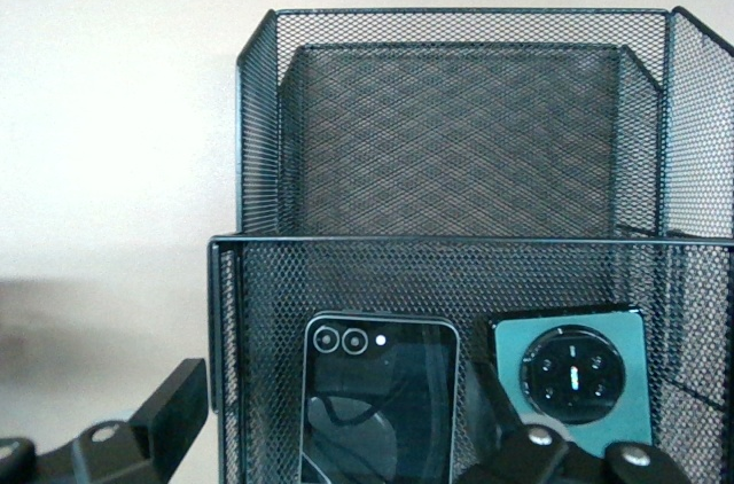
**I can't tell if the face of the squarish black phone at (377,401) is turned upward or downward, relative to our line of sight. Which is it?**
Down.

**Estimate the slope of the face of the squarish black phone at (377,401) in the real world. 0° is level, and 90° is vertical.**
3 degrees.

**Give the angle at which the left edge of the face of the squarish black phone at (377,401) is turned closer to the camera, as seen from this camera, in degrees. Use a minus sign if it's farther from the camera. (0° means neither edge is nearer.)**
-1

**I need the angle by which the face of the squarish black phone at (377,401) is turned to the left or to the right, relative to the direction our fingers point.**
3 degrees left.

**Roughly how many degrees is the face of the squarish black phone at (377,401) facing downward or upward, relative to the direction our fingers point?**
2 degrees up.

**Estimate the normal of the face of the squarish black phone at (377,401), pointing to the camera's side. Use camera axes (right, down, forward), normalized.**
x=-0.04, y=0.14, z=-0.99

